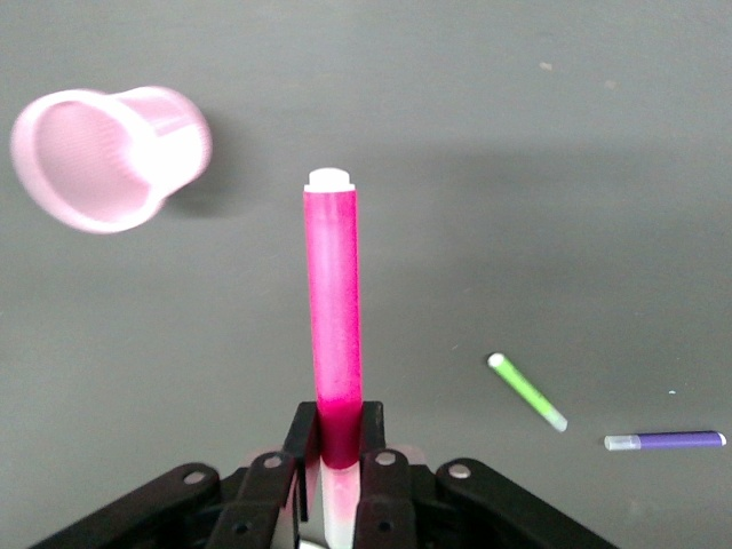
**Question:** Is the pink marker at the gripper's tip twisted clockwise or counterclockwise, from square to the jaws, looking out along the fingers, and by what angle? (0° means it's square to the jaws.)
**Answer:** 0°

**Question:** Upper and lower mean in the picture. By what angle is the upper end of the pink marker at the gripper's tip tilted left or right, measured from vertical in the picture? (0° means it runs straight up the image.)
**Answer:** Left by 3°

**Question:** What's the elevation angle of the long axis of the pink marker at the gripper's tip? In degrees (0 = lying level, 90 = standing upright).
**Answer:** 8°

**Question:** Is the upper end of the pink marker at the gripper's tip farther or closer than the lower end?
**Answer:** Closer

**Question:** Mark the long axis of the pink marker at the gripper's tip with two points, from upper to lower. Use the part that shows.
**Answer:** (328, 168) and (345, 547)

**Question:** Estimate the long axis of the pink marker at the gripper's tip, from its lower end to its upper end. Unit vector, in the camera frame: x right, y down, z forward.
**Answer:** (-0.02, -0.95, -0.31)

